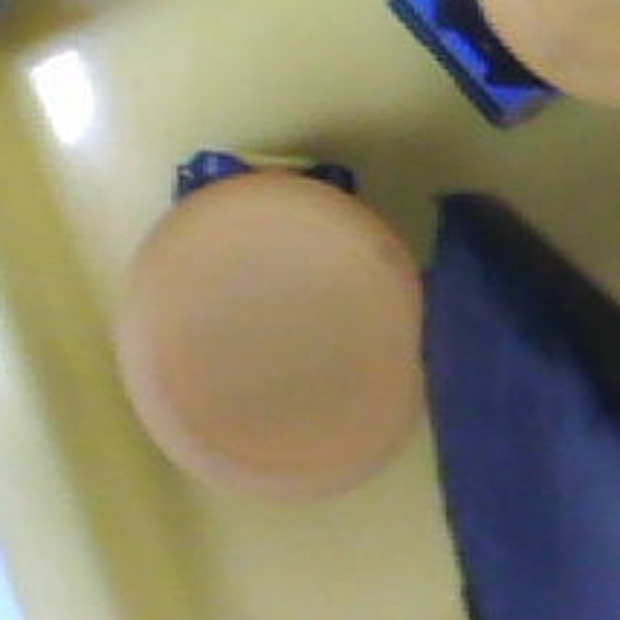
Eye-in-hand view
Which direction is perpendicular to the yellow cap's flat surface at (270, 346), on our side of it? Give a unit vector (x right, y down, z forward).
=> (0.08, 0.08, -0.99)
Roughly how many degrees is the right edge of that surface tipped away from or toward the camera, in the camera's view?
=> 3 degrees away from the camera
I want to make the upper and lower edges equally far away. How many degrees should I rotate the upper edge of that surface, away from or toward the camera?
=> turn it 6 degrees away from the camera
